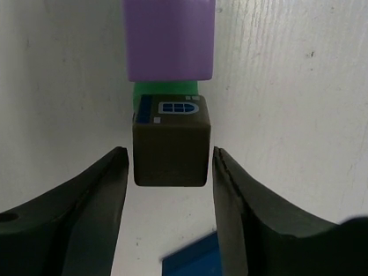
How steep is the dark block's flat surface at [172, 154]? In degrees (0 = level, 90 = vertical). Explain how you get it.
Normal (right, down, forward): (0.03, 0.43, -0.90)
Up: (0.03, 0.50, -0.86)
Result: 5 deg

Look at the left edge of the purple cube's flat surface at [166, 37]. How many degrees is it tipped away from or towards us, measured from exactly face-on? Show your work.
Normal (right, down, forward): (0.05, 0.49, -0.87)
Result: 0 deg

